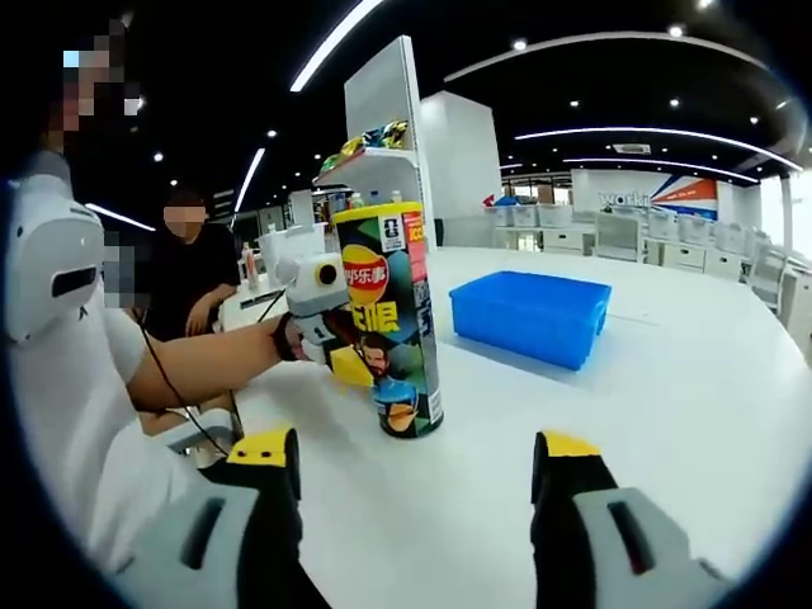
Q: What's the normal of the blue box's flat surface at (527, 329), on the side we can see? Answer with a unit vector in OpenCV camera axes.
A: x=-0.75, y=0.37, z=-0.55
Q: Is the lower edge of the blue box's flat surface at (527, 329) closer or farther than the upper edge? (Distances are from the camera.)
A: farther
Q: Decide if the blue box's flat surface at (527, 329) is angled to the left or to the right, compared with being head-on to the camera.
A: left
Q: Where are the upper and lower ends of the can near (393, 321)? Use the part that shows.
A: (378, 205) and (412, 438)
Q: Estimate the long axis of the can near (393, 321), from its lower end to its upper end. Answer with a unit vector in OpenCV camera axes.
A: x=-0.11, y=-0.94, z=-0.32
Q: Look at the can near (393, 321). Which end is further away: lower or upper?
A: lower
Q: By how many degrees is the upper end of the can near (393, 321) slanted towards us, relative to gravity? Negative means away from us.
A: 0
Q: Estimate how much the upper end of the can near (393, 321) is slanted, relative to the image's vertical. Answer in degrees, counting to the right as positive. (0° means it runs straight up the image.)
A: -8
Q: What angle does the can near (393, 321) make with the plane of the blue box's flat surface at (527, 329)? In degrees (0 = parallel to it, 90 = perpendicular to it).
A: 5°
